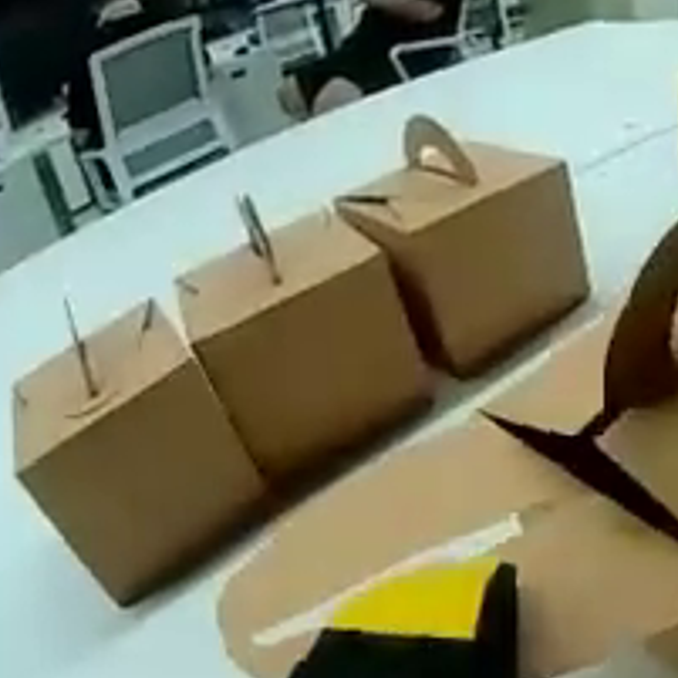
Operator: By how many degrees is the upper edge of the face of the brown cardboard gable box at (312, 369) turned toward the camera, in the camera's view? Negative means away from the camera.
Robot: 23
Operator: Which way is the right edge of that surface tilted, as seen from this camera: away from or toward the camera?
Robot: away from the camera
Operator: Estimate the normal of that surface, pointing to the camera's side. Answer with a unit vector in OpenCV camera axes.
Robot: x=0.31, y=0.35, z=-0.88
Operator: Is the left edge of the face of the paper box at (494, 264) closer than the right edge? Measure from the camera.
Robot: yes
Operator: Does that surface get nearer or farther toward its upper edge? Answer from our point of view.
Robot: nearer
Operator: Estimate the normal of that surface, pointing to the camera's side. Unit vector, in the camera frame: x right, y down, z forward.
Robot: x=0.38, y=0.31, z=-0.87
